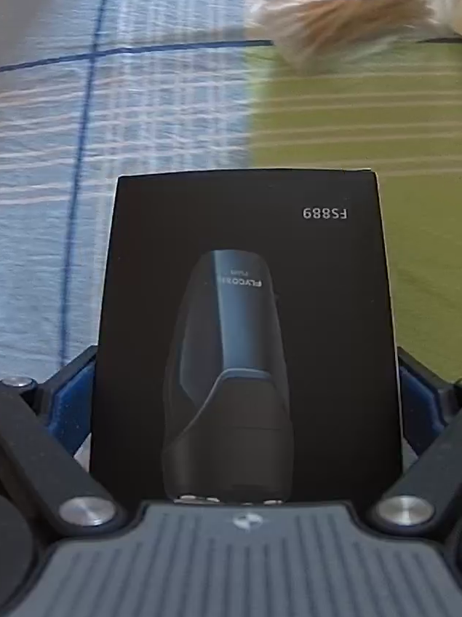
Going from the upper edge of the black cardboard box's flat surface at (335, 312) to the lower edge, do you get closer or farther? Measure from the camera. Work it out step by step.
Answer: Normal (right, down, forward): [-0.07, -0.29, -0.95]
Result: Closer.
